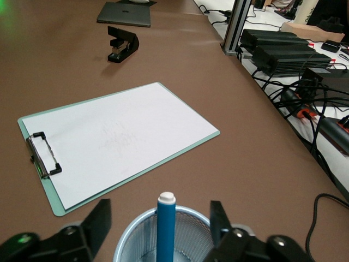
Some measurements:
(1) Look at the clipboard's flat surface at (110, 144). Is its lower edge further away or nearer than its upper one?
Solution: nearer
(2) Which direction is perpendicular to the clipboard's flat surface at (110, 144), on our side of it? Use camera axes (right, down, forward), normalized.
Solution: (0.14, -0.75, -0.65)
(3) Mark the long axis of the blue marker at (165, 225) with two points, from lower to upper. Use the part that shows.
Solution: (164, 261) and (166, 192)
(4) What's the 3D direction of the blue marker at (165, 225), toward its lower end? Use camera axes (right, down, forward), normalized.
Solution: (-0.03, 0.99, 0.12)
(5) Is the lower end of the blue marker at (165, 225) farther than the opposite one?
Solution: yes
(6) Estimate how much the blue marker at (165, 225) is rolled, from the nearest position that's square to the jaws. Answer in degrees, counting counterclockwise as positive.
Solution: -3
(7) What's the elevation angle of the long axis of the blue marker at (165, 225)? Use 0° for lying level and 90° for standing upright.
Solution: 55 deg
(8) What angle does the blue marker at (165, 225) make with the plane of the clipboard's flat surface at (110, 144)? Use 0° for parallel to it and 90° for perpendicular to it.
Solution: 55 deg
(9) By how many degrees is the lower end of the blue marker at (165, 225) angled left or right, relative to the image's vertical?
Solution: left by 2 deg
